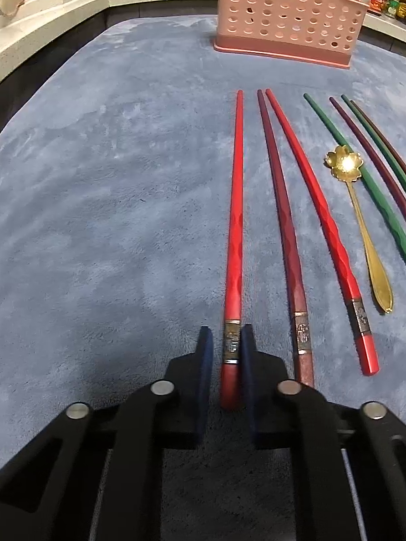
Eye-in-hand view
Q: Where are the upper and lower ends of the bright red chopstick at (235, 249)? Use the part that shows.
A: (240, 90) and (228, 409)
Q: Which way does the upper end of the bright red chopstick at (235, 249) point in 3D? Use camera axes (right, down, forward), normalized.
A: (0.08, -0.90, 0.42)
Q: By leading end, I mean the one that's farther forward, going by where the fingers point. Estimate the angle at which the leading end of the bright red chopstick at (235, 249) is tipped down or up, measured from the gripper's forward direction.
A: up by 48 degrees
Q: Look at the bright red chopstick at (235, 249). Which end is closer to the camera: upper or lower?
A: the lower end
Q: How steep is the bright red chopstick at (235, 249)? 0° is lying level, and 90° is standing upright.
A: 0 degrees
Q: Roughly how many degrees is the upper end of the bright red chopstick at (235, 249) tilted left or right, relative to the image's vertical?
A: right by 2 degrees
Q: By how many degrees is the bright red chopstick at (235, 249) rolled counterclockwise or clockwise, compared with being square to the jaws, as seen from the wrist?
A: clockwise by 4 degrees
